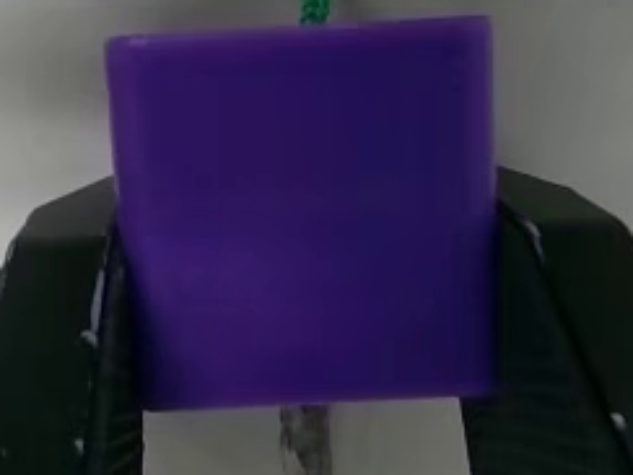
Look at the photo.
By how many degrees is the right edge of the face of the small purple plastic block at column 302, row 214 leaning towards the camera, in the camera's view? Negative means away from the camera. -4
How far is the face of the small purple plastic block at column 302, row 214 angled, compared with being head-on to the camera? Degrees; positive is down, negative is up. 13
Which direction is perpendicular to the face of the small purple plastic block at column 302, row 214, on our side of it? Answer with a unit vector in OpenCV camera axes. [0.08, 0.25, -0.97]
